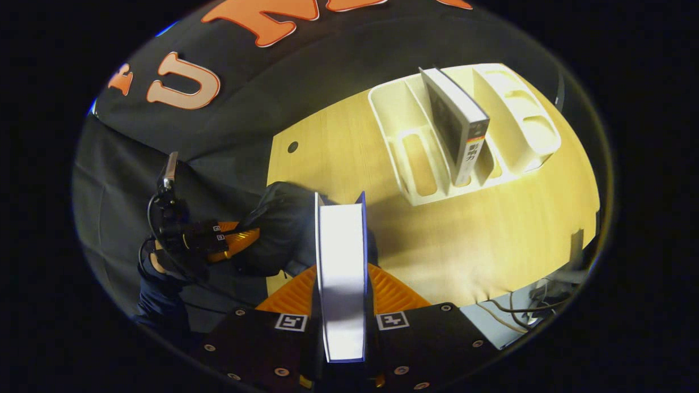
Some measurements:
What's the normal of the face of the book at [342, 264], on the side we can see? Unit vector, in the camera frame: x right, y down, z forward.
[0.01, -0.28, -0.96]
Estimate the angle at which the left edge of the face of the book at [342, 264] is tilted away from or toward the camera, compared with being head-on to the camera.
Away by 2 degrees.
